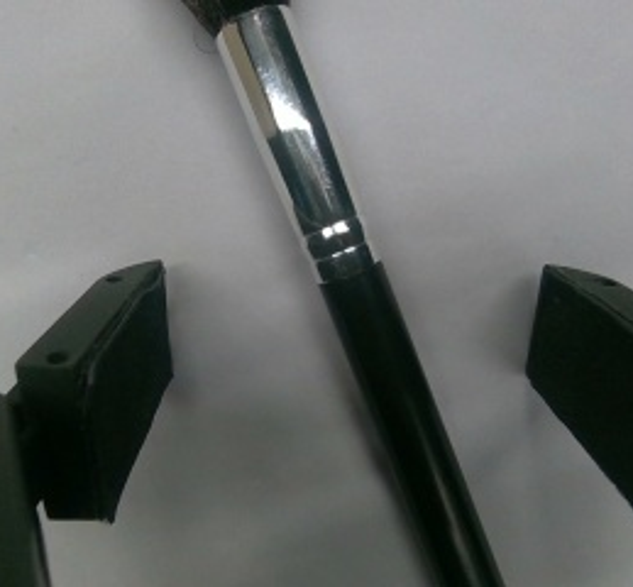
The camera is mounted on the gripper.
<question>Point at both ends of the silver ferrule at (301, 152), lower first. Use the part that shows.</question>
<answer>(352, 275) and (244, 14)</answer>
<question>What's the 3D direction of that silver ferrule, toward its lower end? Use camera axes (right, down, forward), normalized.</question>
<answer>(0.38, 0.92, 0.08)</answer>
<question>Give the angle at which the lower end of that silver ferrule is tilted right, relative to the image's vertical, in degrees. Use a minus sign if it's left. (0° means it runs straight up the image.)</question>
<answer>22</answer>
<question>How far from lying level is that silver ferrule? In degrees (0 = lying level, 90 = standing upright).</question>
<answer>1°</answer>
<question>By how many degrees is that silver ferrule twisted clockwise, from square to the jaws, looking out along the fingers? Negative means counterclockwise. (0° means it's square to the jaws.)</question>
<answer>-23</answer>
